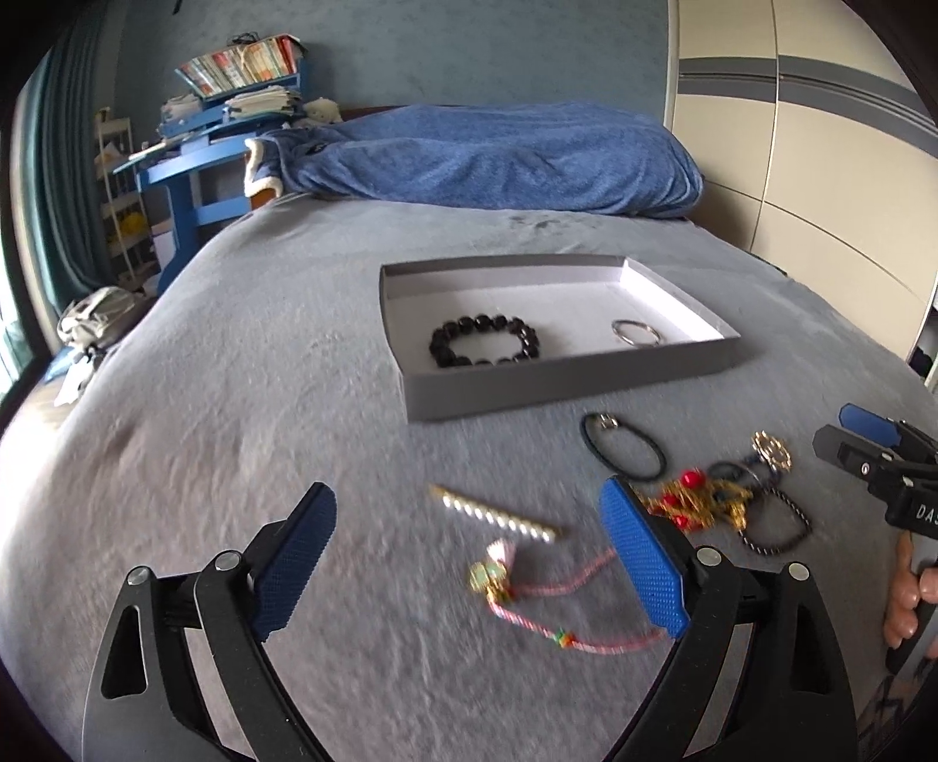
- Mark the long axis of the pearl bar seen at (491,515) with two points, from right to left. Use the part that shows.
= (557,537) and (427,490)
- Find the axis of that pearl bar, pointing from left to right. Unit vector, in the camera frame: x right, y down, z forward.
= (0.90, 0.26, -0.34)
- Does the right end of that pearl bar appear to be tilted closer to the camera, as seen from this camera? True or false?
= true
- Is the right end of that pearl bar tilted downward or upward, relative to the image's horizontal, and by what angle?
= 20 degrees downward
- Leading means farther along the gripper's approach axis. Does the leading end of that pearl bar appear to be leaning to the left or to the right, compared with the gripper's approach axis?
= to the left
